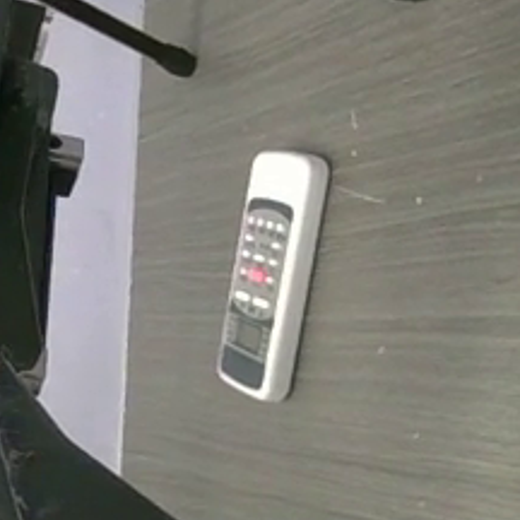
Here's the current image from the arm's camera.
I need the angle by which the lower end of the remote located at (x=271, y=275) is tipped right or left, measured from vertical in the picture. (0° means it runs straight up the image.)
9 deg left.
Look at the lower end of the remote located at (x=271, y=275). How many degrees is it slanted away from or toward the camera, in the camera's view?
5 deg away.
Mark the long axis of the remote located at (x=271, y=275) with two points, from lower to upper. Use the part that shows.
(x=250, y=398) and (x=291, y=152)
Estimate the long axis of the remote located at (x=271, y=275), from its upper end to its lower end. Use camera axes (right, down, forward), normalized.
x=-0.15, y=0.99, z=0.07
